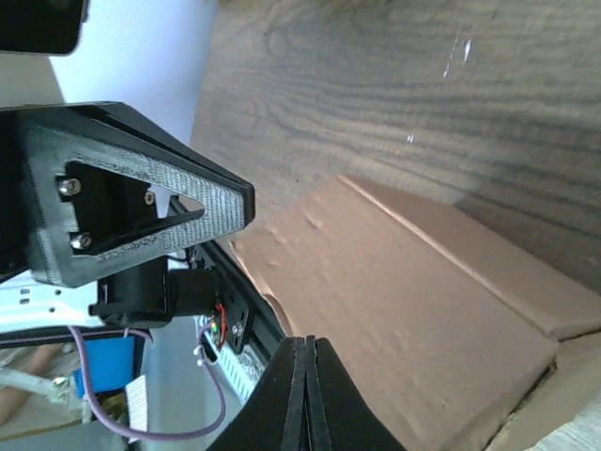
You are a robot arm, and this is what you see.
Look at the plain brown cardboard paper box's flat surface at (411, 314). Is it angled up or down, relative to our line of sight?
Up
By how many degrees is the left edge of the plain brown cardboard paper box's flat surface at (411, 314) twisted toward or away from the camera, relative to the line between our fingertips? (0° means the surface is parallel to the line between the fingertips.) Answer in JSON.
{"direction": "away", "degrees": 14}
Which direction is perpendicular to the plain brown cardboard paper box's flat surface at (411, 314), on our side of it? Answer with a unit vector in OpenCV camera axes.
[-0.25, -0.66, -0.71]
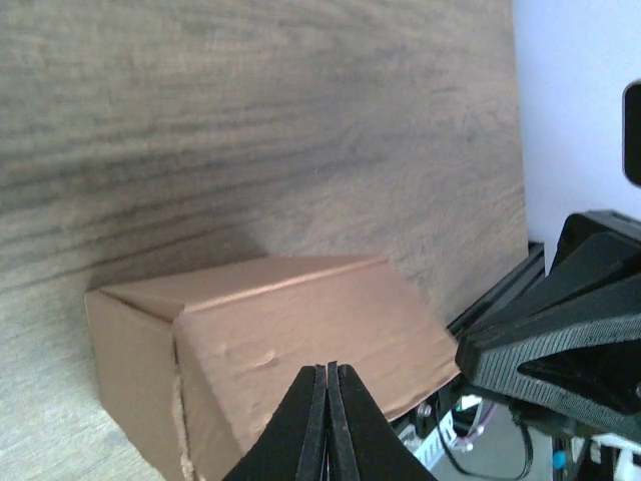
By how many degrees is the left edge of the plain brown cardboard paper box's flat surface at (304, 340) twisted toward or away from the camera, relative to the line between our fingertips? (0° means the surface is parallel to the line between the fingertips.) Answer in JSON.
{"direction": "toward", "degrees": 27}
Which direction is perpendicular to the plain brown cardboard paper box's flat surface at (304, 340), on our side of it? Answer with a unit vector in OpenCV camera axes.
[0.43, -0.71, -0.56]
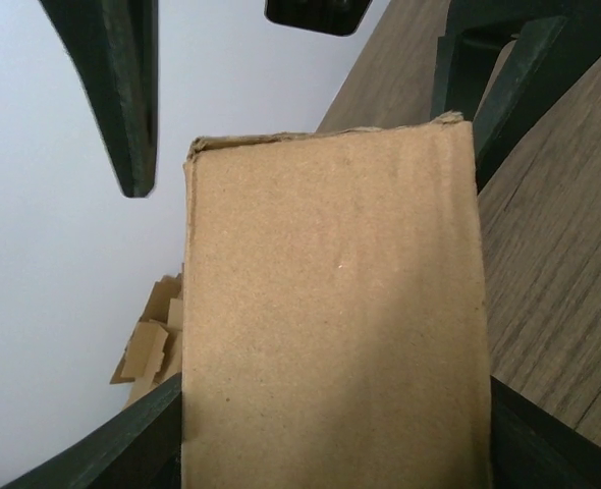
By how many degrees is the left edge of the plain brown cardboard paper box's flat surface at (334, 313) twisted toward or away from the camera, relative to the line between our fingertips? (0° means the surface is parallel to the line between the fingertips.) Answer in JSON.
{"direction": "away", "degrees": 5}
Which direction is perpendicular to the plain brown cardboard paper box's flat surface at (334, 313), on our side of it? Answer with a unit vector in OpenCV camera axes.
[-0.17, -0.12, -0.98]
